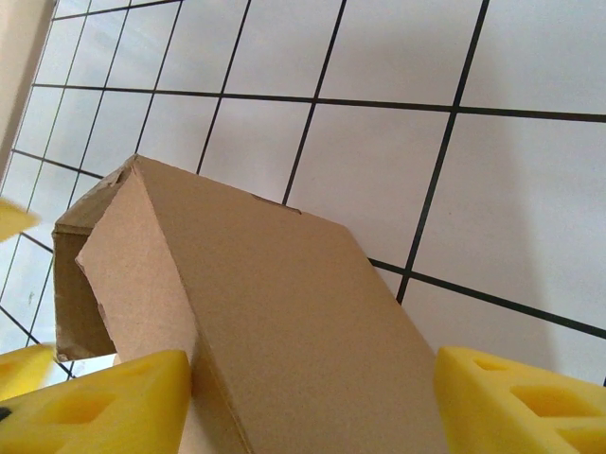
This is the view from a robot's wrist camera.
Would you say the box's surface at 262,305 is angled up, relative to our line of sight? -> yes
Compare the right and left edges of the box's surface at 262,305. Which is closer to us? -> the left edge
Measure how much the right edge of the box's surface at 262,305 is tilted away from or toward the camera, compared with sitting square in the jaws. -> away from the camera by 43°
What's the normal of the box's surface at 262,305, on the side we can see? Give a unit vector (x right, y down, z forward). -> (0.67, -0.66, -0.34)
